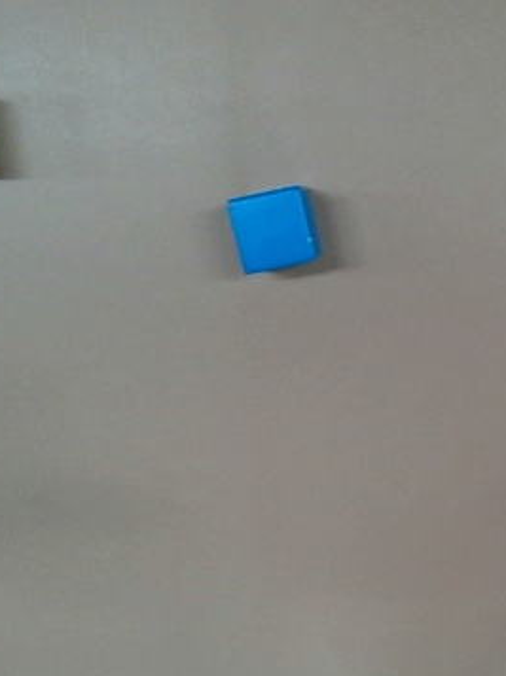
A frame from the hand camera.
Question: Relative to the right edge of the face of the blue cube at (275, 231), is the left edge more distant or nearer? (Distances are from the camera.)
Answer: More distant

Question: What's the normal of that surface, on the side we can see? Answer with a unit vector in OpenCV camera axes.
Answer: x=-0.19, y=0.18, z=-0.96

